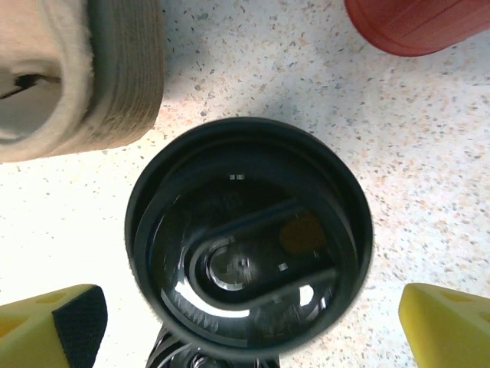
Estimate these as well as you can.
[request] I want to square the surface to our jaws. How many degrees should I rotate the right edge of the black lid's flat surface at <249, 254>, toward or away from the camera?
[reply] turn it away from the camera by 7 deg
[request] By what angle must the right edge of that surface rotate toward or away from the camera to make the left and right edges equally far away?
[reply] turn it away from the camera by 8 deg
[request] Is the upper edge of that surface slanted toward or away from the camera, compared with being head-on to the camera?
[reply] toward the camera
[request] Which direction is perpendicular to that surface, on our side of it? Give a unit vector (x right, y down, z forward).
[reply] [-0.13, 0.23, -0.96]
